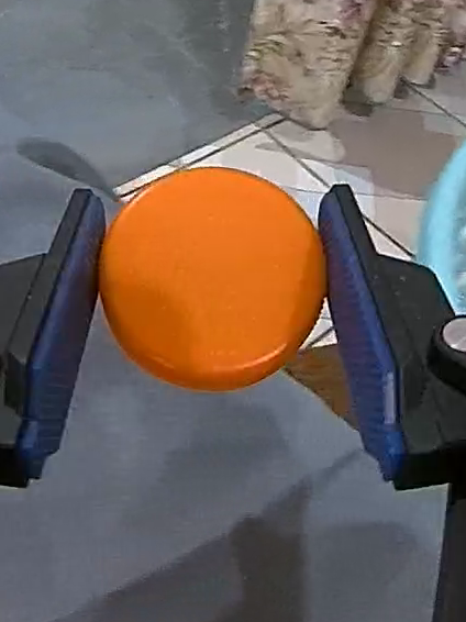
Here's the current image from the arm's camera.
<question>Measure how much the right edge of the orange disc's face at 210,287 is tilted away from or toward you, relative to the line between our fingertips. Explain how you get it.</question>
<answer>Normal (right, down, forward): [0.05, -0.14, -0.99]
Line between the fingertips: [1.00, -0.01, 0.05]
Result: 0 degrees</answer>
